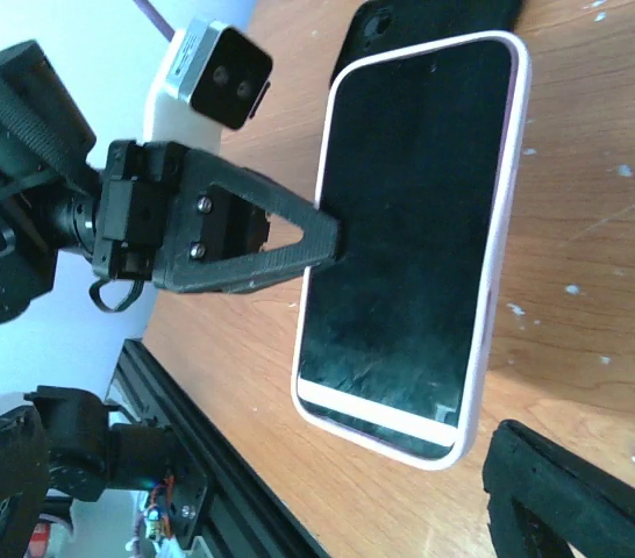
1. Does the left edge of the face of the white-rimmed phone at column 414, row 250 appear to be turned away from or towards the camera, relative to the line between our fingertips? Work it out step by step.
Normal (right, down, forward): (-0.60, -0.06, -0.80)
Line between the fingertips: (1.00, -0.01, 0.10)
Result: Away from the camera.
